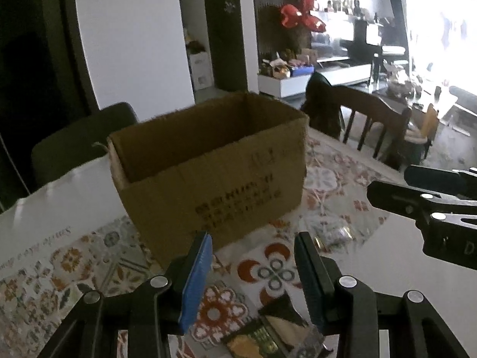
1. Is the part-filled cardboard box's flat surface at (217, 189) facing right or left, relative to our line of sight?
Right.
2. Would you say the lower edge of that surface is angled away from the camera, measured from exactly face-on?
Yep.
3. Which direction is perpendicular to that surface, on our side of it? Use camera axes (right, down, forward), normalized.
x=0.50, y=0.51, z=-0.70
